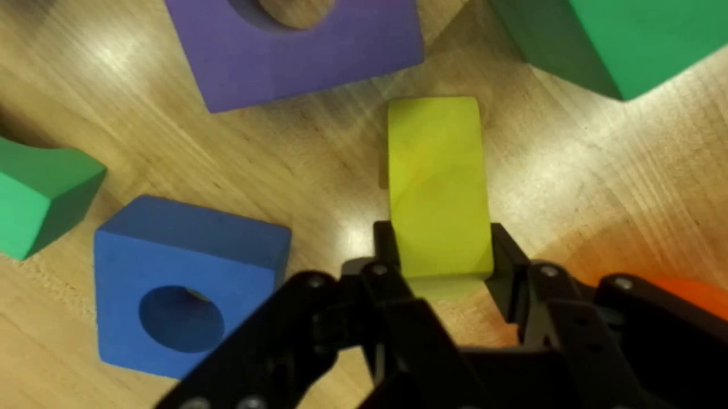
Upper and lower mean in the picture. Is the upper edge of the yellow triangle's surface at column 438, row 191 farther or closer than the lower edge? farther
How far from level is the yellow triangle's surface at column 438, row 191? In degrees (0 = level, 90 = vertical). 41 degrees
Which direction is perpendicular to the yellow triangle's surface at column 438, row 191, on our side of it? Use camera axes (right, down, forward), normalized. [-0.07, -0.29, -0.95]
